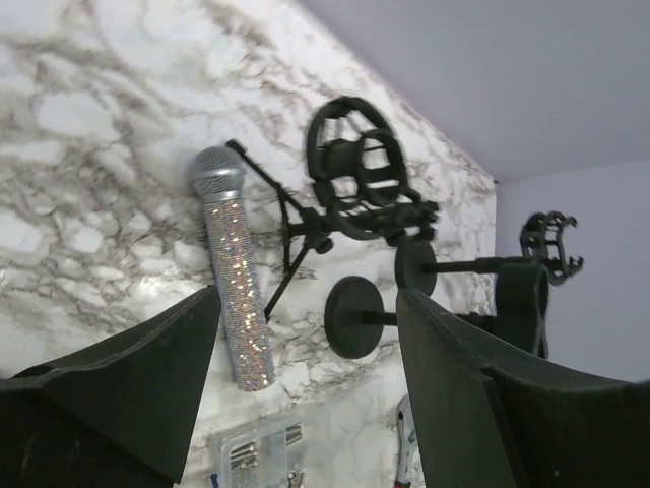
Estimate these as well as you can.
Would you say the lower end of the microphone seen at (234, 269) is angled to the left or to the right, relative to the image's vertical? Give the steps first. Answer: Ends: lower (257, 391); upper (212, 147)
Result: to the right
